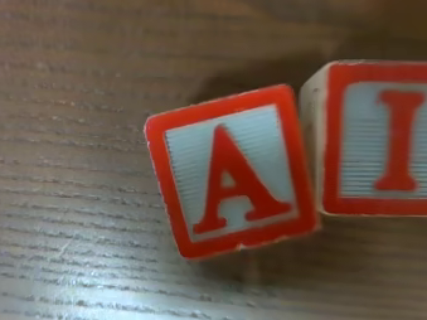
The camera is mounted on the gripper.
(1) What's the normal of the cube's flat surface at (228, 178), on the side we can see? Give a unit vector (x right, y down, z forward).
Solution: x=-0.05, y=0.04, z=-1.00
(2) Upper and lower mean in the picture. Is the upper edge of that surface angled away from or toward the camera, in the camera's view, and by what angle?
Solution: 5° toward the camera
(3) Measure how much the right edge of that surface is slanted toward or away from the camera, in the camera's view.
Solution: 1° toward the camera
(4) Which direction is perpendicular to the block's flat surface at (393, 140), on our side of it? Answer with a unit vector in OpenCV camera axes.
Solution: x=-0.07, y=0.03, z=-1.00
